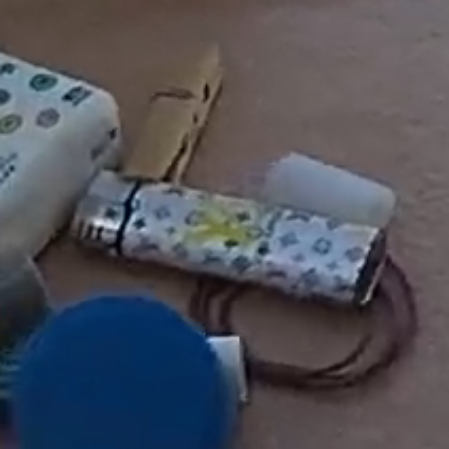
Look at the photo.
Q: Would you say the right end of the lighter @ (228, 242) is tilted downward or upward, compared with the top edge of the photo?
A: down
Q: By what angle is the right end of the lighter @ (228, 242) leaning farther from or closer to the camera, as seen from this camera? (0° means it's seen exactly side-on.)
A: closer by 22°
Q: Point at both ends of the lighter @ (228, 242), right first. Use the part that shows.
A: (386, 276) and (72, 206)
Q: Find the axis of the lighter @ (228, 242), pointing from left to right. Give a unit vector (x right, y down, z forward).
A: [0.91, 0.19, -0.38]
